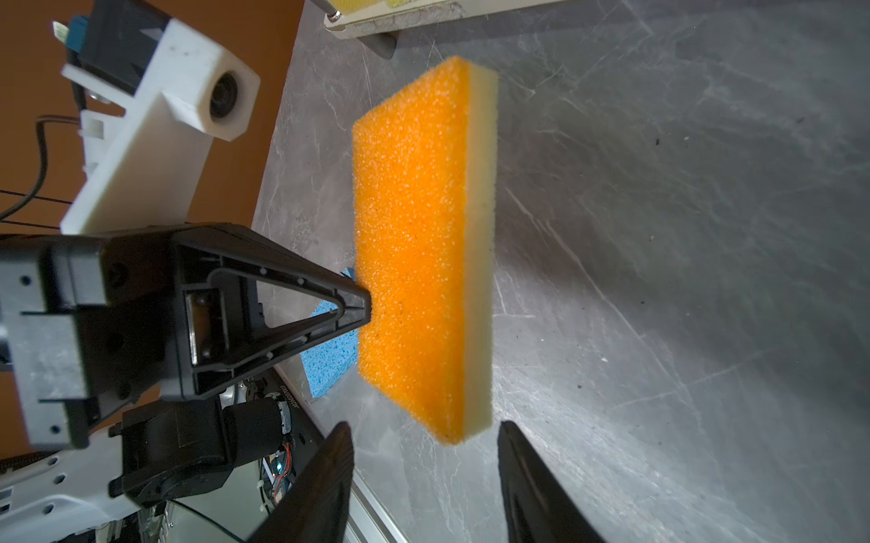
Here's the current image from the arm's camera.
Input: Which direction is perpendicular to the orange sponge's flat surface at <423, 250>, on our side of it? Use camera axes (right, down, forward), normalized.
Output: [-0.74, 0.07, -0.66]
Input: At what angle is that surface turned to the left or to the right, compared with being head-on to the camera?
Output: Left by 50 degrees
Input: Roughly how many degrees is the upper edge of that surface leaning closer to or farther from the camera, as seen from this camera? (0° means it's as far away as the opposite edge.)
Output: Closer by 3 degrees
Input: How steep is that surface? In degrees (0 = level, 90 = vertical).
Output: 14 degrees
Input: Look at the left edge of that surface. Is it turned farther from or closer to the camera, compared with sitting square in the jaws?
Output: Farther
